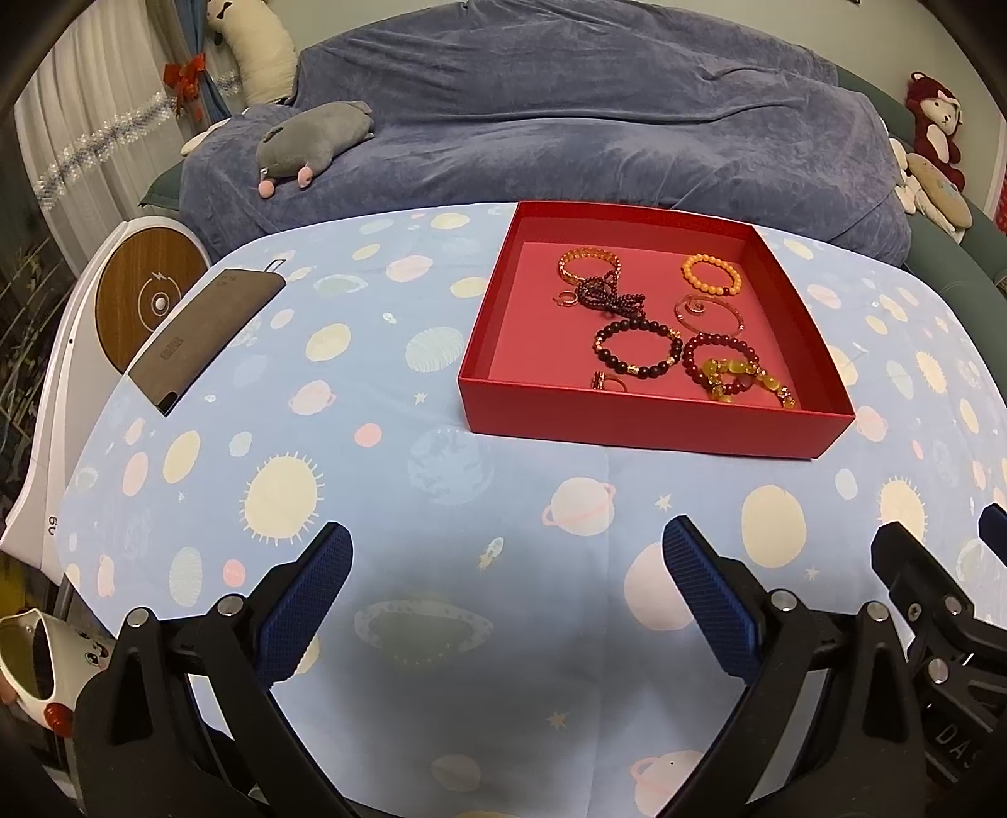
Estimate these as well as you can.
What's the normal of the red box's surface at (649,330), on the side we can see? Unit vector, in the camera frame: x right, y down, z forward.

x=-0.10, y=-0.59, z=-0.80

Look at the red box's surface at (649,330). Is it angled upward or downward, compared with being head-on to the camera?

up

